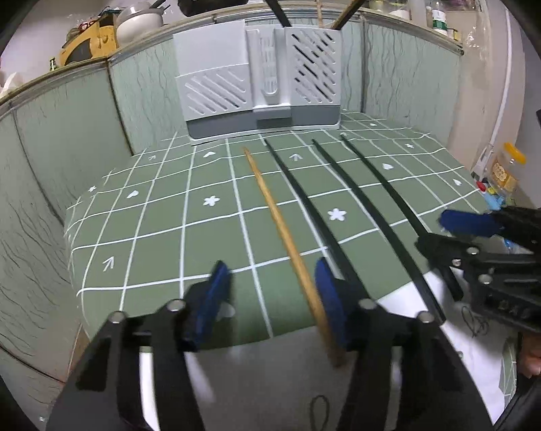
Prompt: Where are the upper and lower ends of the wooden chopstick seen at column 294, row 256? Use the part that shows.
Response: column 245, row 147 and column 341, row 365

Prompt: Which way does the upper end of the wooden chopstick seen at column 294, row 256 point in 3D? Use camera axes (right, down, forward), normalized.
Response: x=-0.27, y=-0.66, z=0.70

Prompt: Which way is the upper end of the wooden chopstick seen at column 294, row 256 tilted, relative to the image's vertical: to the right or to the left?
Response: to the left

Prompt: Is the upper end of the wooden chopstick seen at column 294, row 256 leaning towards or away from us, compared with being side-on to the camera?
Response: away from us

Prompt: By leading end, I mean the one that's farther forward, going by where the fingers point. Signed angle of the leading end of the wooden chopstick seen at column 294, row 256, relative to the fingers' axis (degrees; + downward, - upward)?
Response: -28

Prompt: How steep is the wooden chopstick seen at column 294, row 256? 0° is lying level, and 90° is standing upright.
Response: 1°

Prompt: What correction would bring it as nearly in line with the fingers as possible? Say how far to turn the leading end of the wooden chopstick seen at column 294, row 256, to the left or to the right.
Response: turn it to the right by 18°

